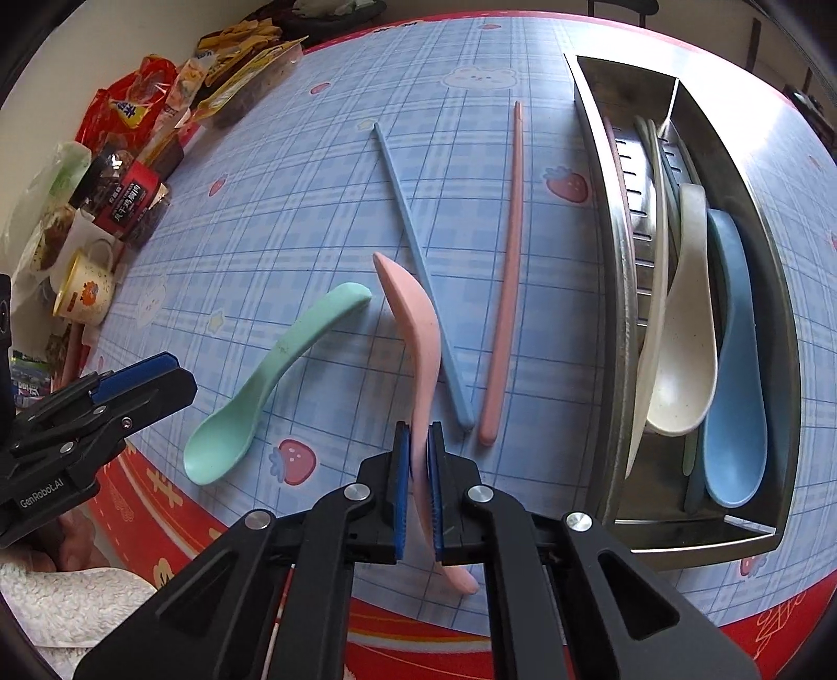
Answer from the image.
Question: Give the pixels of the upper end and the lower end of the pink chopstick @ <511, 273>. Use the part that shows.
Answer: <518, 101> and <485, 445>

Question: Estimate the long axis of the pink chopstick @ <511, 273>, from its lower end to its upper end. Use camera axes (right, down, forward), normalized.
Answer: (0.20, -0.95, 0.25)

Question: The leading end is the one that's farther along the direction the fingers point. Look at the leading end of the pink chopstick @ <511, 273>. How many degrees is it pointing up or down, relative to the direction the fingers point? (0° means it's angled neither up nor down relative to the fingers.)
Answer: Up by 62 degrees.

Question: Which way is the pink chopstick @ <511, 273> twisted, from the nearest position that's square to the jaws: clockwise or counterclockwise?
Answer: Clockwise.

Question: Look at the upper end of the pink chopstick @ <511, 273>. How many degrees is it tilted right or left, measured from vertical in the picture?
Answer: Right by 5 degrees.

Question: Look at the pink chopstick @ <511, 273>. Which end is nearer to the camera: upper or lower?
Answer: The lower end.

